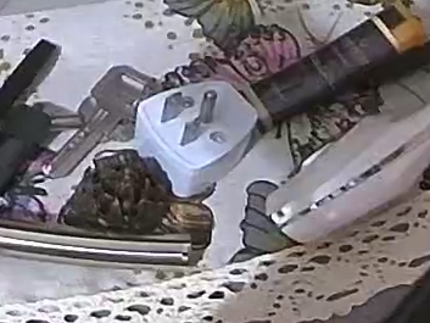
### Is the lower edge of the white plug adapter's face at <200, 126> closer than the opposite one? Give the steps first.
Normal (right, down, forward): (0.14, -0.47, -0.87)
Result: Yes.

